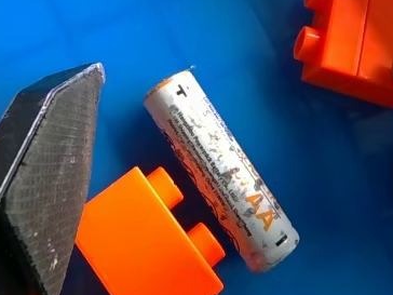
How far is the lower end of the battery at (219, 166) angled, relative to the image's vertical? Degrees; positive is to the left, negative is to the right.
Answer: -32
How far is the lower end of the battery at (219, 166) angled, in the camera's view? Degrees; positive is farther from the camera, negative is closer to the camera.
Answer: 4
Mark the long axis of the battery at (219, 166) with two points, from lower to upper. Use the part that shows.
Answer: (278, 262) and (165, 79)
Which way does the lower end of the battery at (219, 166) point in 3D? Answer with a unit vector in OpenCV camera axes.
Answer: (0.53, 0.85, 0.00)
